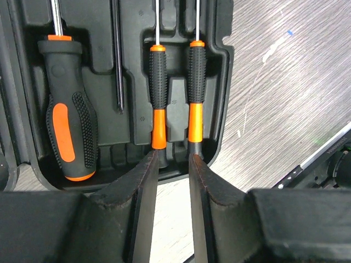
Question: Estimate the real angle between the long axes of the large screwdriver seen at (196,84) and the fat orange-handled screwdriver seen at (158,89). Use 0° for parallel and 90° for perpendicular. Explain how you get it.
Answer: Ends: upper (199,0); lower (194,157)
Axis, lower to upper (right, down, forward): (0.01, -0.97, -0.25)
Other ends: upper (156,0); lower (160,167)
Other axis, lower to upper: (0.00, -0.96, -0.27)
Result: 1°

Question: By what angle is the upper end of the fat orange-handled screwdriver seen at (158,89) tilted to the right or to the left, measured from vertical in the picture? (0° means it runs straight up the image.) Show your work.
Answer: Ends: upper (156,0); lower (160,167)
Result: left by 1°

